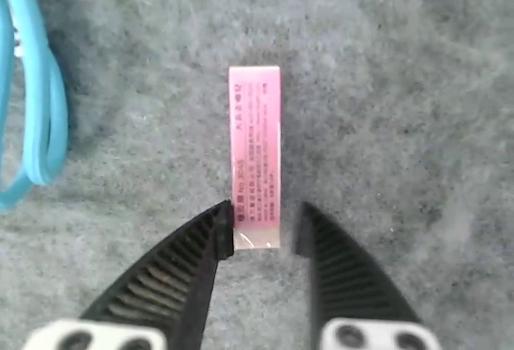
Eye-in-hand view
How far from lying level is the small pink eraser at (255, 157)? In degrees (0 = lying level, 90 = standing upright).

4 deg.

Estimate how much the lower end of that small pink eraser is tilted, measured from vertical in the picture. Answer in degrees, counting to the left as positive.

0

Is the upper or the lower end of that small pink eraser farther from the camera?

Lower.

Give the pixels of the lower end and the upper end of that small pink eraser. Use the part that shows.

(255, 247) and (255, 66)

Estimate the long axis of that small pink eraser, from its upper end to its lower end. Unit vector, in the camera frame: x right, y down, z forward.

x=0.00, y=0.96, z=0.29

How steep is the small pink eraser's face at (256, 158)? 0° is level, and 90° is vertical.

4 deg.

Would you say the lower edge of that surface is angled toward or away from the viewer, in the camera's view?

Away.

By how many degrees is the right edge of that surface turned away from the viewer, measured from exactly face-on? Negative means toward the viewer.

-4

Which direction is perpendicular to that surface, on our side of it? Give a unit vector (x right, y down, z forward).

x=-0.06, y=0.28, z=-0.96

